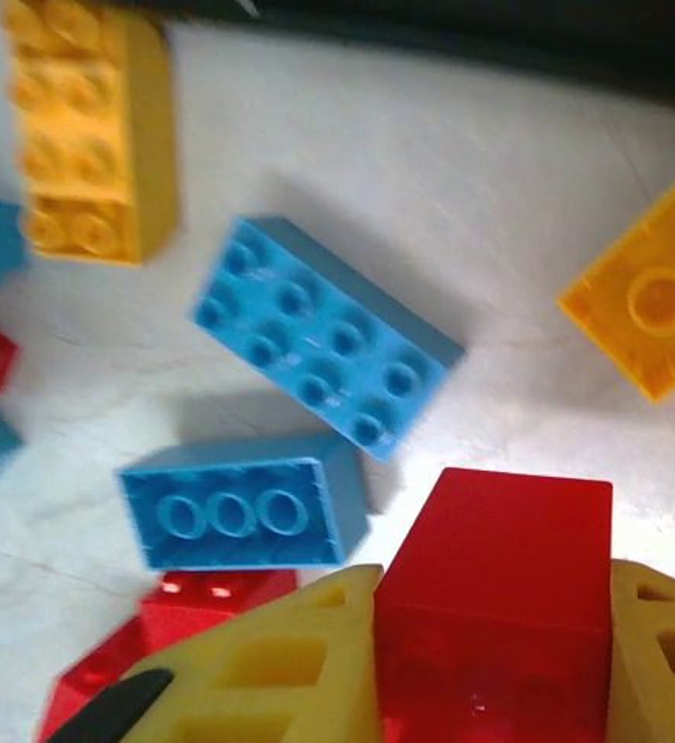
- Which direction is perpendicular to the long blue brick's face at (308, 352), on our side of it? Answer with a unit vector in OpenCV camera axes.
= x=-0.43, y=0.24, z=-0.87
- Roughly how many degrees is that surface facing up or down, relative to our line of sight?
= down by 14 deg
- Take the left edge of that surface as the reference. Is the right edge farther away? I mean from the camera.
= no
